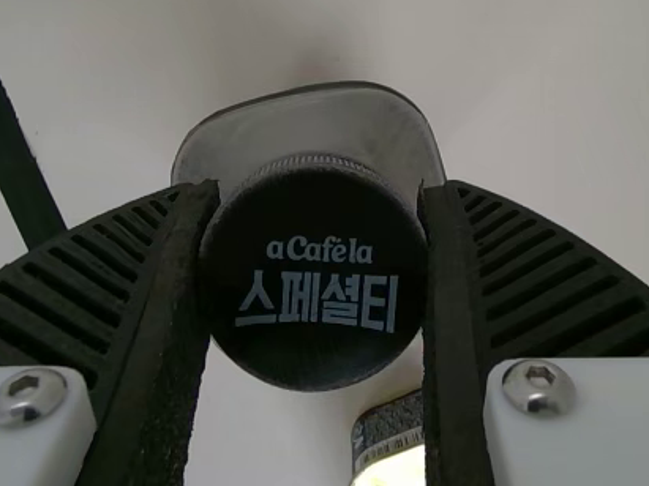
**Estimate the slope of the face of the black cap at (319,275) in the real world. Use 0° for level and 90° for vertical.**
3°.

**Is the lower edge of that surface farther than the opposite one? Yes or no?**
Yes.

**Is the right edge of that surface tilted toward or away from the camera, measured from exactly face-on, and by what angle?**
Toward the camera by 5°.

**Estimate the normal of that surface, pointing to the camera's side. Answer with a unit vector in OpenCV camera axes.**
x=-0.07, y=0.22, z=-0.97

